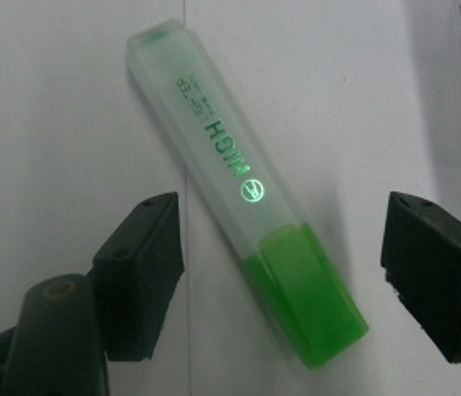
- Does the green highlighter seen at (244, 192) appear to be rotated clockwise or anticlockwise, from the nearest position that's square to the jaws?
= anticlockwise
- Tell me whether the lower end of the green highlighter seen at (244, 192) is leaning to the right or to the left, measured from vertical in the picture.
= to the right
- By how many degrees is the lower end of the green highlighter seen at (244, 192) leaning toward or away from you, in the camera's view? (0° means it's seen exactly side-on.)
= 6 degrees toward me
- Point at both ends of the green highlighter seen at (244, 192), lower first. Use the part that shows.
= (336, 355) and (150, 27)
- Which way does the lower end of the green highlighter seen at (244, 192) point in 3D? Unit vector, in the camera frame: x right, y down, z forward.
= [0.49, 0.87, -0.09]
